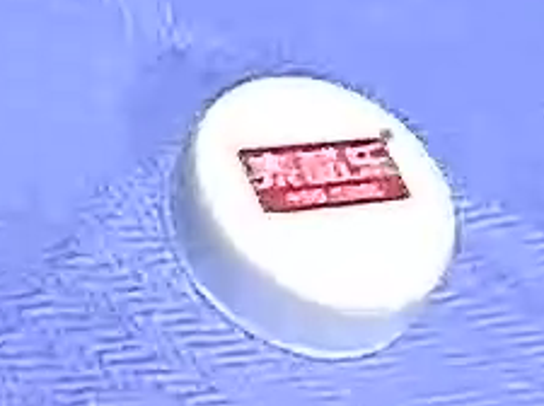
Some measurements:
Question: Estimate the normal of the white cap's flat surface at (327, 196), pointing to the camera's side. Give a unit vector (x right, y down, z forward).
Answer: x=0.35, y=-0.56, z=-0.75

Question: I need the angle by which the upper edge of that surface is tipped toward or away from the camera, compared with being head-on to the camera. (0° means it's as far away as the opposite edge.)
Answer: 38 deg away from the camera

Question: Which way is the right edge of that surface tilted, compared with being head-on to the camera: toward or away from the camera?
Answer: away from the camera

